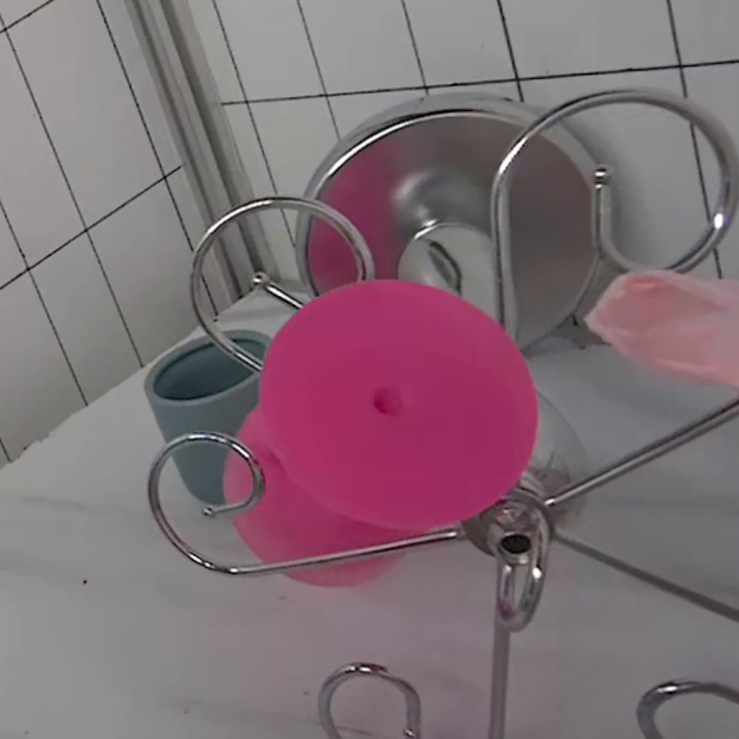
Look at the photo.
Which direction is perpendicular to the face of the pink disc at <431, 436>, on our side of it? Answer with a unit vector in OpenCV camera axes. (0.04, -0.13, -0.99)
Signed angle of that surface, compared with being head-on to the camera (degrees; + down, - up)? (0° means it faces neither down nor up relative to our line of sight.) -4
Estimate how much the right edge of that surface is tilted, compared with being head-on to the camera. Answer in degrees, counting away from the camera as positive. 5
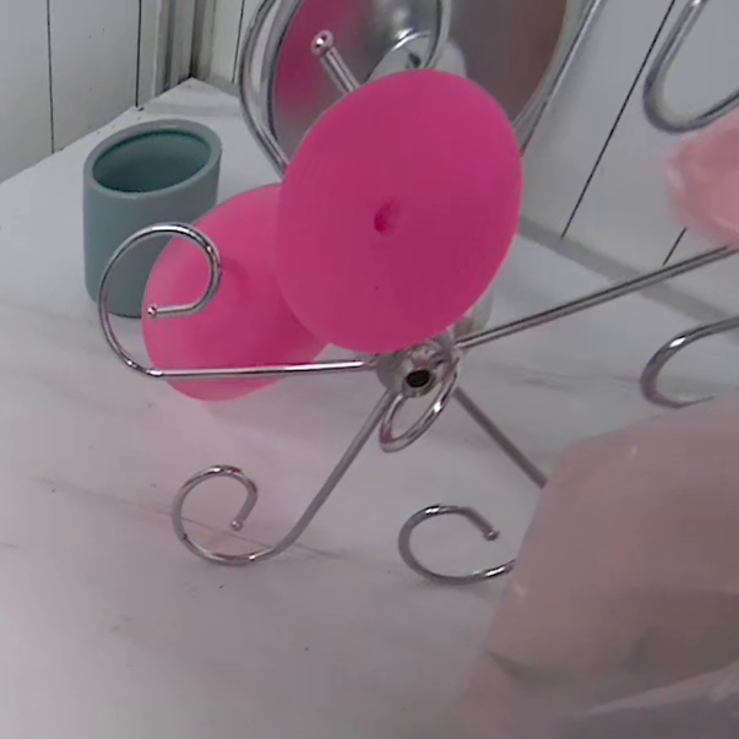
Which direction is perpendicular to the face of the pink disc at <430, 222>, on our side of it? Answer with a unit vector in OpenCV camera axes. (0.31, 0.04, -0.95)
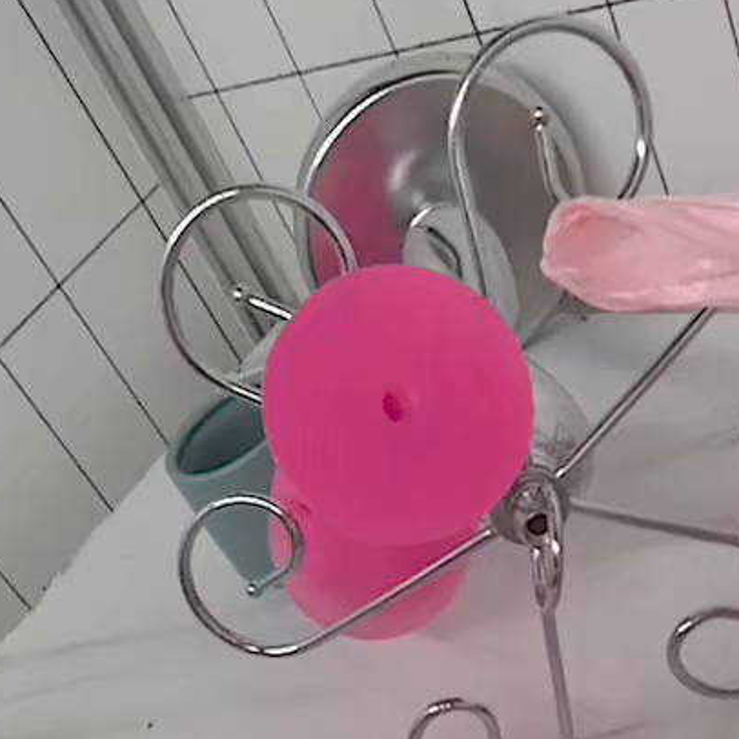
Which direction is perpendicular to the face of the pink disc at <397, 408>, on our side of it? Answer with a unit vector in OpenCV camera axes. (-0.02, -0.18, -0.98)
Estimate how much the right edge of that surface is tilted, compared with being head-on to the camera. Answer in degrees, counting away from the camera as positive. 0
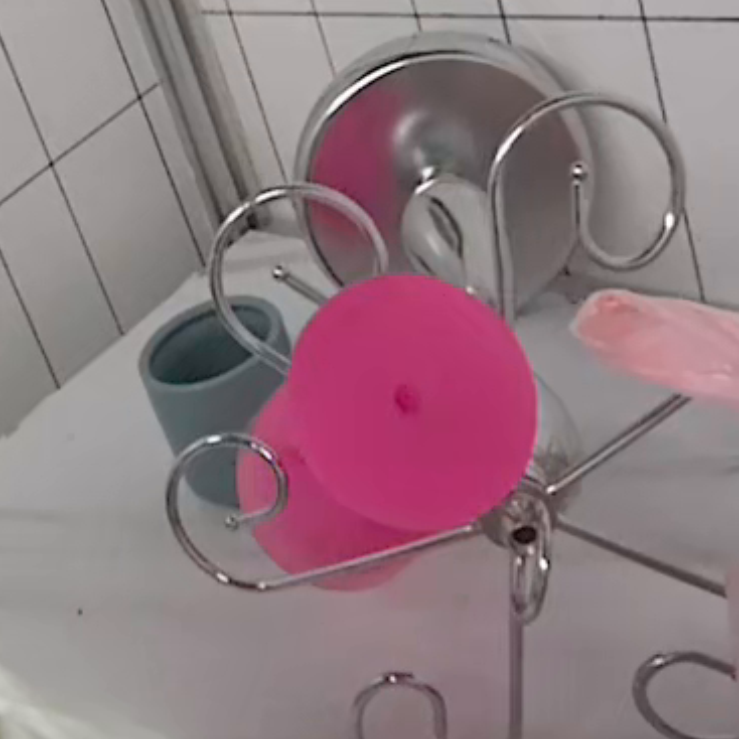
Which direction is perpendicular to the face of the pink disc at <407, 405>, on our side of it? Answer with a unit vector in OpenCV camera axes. (0.08, -0.10, -0.99)
